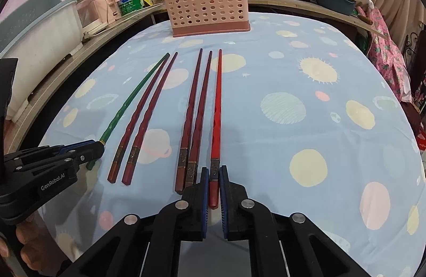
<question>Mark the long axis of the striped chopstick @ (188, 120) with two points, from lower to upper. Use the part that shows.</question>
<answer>(179, 193) and (201, 48)</answer>
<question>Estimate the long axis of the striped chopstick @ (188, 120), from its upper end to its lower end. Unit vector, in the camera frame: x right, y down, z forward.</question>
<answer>x=-0.02, y=0.82, z=-0.58</answer>
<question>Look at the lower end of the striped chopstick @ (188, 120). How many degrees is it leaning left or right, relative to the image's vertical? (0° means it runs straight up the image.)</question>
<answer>left by 9°</answer>
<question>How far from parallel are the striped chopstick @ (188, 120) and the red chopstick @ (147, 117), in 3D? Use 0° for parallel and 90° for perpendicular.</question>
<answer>2°</answer>
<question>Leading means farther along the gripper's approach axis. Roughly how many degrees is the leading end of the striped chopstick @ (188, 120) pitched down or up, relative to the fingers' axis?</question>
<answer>up by 38°</answer>
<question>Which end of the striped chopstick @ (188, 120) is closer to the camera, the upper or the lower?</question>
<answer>the lower end</answer>
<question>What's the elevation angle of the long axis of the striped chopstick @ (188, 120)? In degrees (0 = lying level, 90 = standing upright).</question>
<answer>1°</answer>
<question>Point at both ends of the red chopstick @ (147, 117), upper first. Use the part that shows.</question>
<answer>(176, 52) and (125, 184)</answer>
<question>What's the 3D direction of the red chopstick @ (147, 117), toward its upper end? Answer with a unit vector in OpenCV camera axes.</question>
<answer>x=0.05, y=-0.82, z=0.57</answer>
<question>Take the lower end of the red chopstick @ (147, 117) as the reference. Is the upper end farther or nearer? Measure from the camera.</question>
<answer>farther</answer>
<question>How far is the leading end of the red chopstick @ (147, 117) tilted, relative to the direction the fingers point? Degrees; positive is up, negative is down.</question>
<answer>38</answer>
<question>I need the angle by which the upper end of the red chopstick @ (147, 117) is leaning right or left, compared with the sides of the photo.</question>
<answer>right by 21°</answer>
